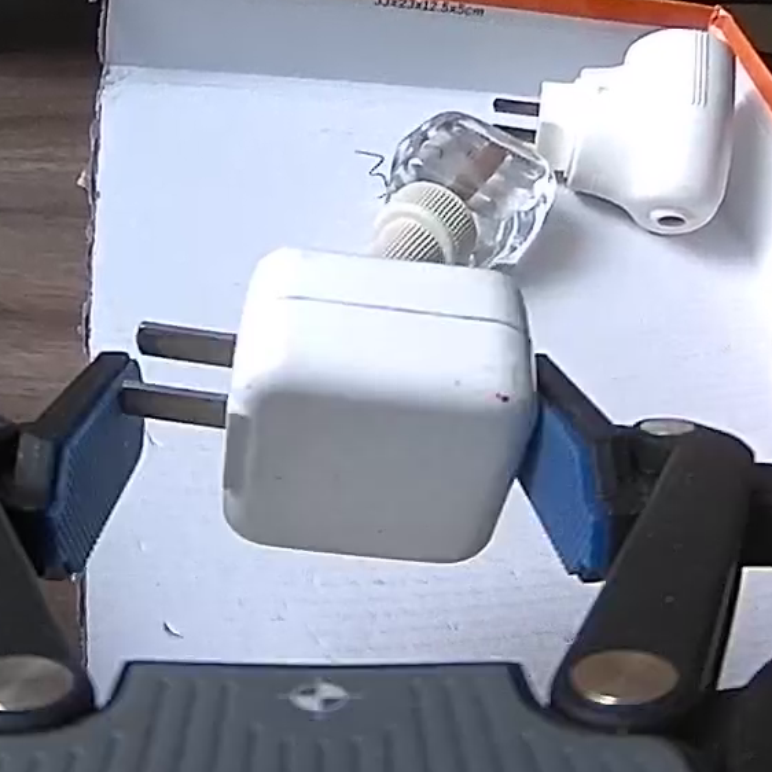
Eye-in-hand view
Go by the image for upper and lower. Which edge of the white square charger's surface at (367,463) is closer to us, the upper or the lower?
Upper.
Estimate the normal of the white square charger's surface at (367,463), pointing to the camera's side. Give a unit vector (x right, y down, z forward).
x=-0.03, y=0.65, z=-0.76
